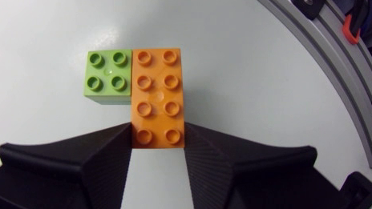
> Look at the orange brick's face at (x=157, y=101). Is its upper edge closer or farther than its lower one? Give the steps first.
Normal (right, down, forward): [0.12, -0.14, -0.98]
Result: Farther.
